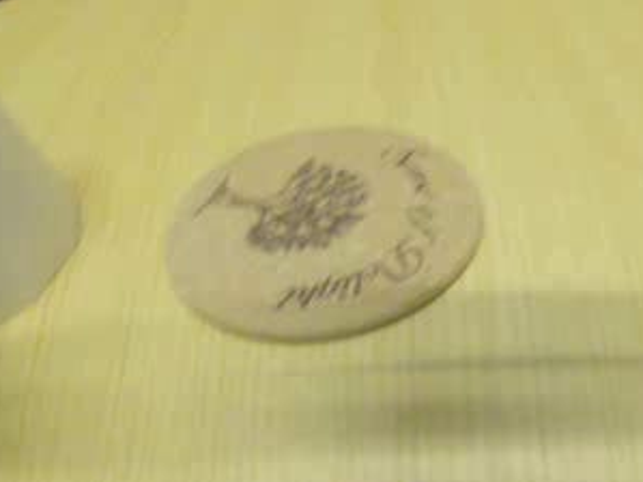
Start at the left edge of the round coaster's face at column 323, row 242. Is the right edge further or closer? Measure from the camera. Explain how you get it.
Normal (right, down, forward): x=-0.17, y=-0.64, z=-0.75
Result: closer
